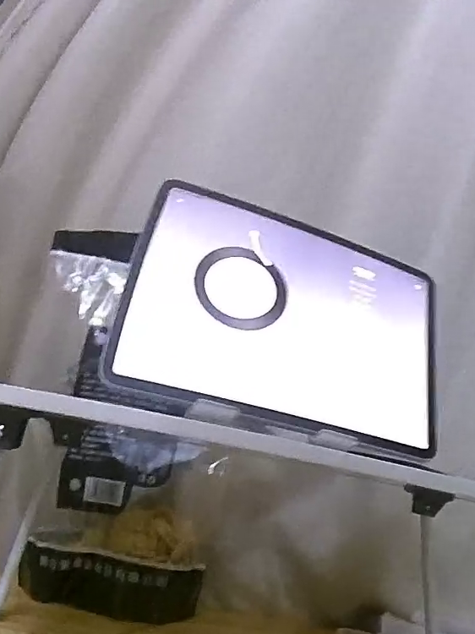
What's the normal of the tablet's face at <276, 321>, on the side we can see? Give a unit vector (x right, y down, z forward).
x=0.35, y=-0.53, z=-0.78
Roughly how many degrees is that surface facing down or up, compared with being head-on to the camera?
34° up
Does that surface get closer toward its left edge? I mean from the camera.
yes
